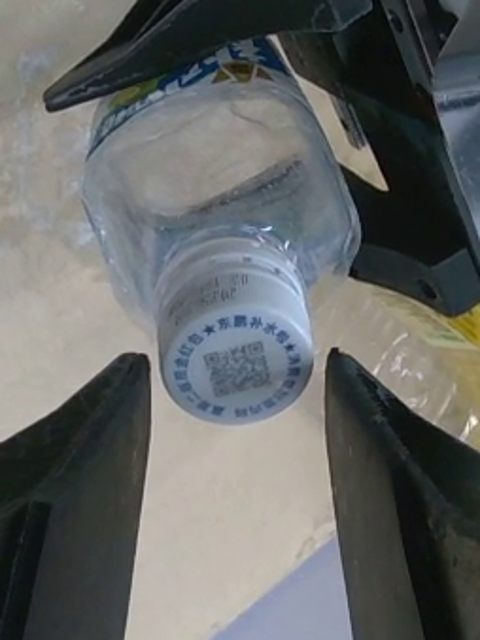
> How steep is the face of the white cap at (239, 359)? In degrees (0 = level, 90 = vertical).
29 deg
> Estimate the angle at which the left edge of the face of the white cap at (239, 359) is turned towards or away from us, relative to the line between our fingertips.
5 deg towards
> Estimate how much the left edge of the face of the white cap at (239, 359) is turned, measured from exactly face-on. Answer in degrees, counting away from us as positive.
-5
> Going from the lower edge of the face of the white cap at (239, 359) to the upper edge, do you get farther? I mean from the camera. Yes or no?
no
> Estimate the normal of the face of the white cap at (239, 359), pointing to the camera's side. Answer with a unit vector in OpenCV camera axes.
[0.08, 0.42, -0.90]
